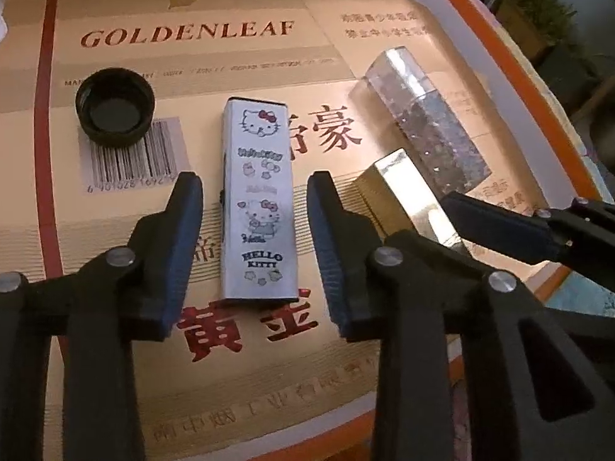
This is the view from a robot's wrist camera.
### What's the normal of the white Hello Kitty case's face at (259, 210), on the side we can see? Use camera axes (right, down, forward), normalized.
[0.39, -0.26, -0.88]

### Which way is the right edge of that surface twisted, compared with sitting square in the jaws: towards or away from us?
Away from us.

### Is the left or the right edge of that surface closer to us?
The left edge.

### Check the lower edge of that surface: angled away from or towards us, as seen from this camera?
Towards us.

